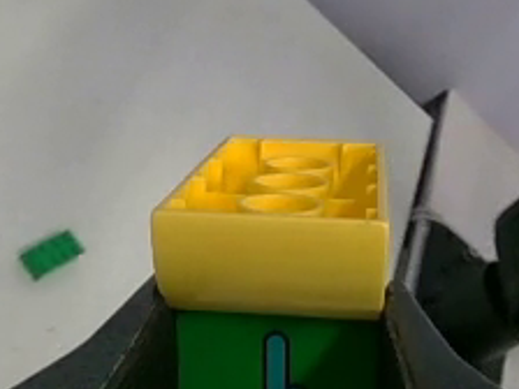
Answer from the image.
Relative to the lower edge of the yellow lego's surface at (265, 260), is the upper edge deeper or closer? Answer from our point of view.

closer

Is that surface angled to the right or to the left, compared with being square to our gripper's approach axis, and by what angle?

2° to the left

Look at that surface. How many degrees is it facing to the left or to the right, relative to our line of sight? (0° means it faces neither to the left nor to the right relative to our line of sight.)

6° to the left

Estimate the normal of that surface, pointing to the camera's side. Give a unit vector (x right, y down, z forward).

x=-0.10, y=0.42, z=-0.90

